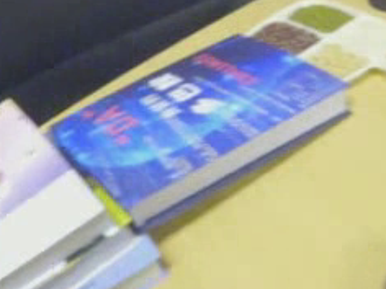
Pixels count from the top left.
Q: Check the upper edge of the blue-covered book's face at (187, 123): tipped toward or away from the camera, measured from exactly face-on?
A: Away from the camera.
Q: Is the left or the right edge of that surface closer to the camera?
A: The right edge.
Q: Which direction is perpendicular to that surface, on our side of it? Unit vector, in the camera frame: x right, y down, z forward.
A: (-0.18, -0.77, -0.61)
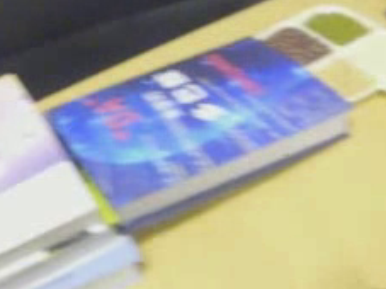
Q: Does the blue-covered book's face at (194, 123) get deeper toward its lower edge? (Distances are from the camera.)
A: No.
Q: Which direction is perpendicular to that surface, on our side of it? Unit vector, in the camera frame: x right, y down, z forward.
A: (-0.06, -0.77, -0.63)
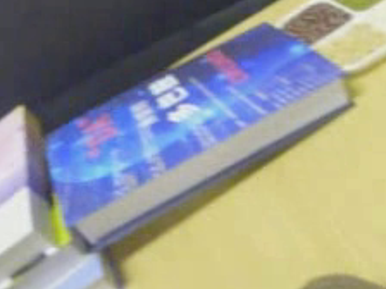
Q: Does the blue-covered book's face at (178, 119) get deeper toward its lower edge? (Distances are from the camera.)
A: No.
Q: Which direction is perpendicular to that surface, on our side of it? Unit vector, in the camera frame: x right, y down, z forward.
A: (-0.39, -0.74, -0.55)
